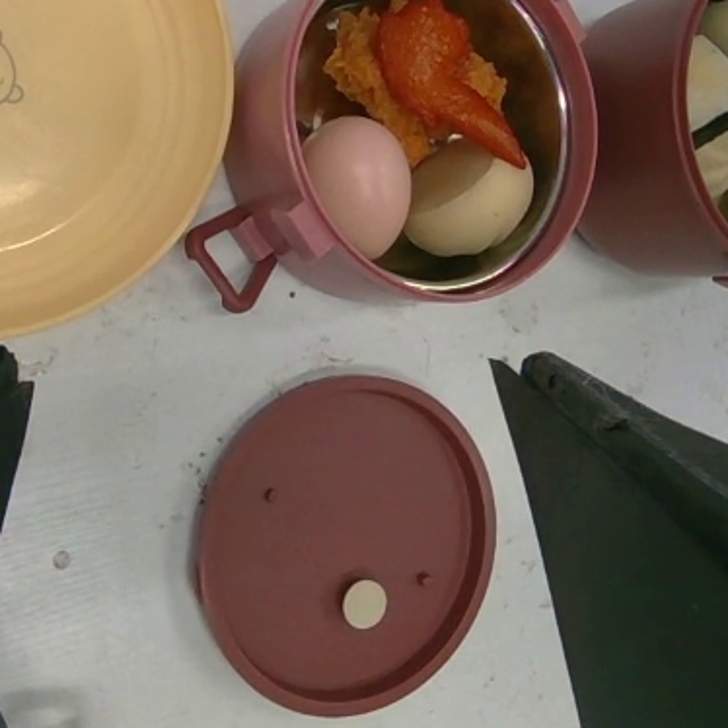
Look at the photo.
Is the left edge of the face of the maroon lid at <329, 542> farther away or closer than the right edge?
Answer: Closer
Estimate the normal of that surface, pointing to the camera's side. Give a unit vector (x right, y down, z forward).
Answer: x=0.48, y=0.06, z=-0.87
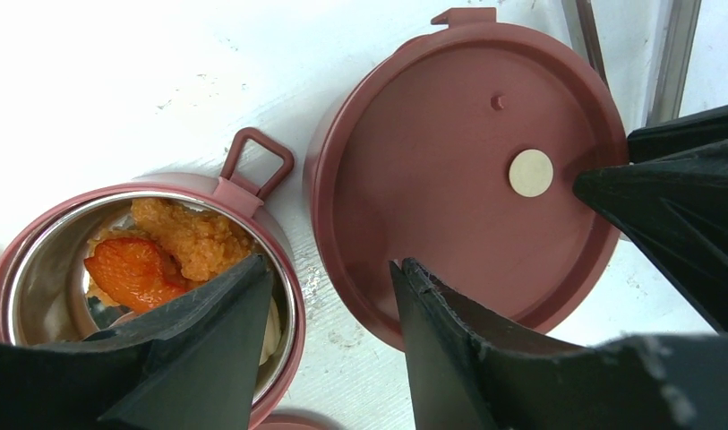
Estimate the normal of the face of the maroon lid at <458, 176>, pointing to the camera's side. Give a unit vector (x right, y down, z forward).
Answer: x=0.23, y=0.19, z=-0.95
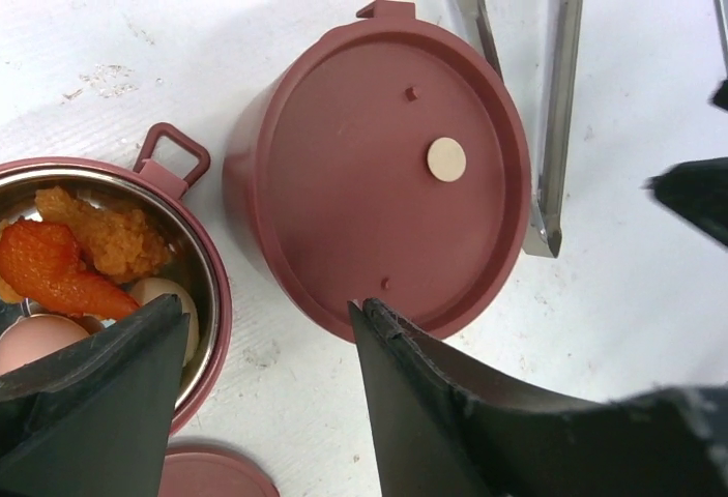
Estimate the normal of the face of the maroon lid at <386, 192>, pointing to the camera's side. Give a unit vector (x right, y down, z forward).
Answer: x=0.47, y=0.11, z=-0.88
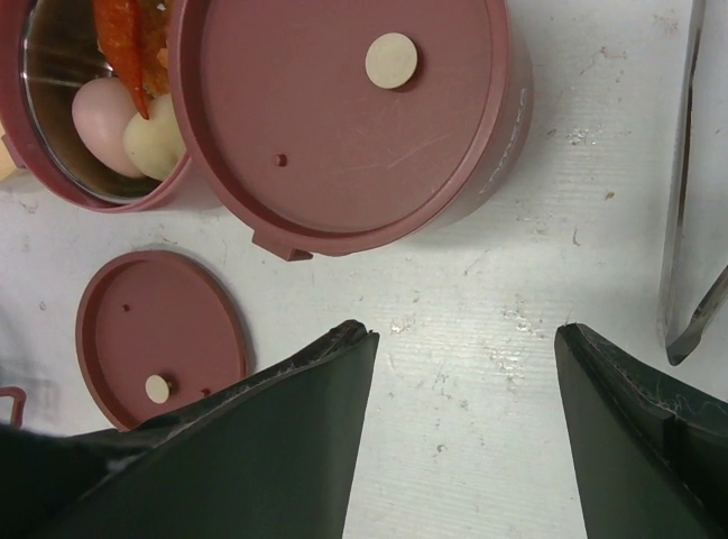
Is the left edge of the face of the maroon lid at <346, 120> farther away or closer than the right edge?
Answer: Farther away
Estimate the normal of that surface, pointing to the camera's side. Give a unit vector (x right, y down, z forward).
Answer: x=-0.47, y=0.14, z=-0.87
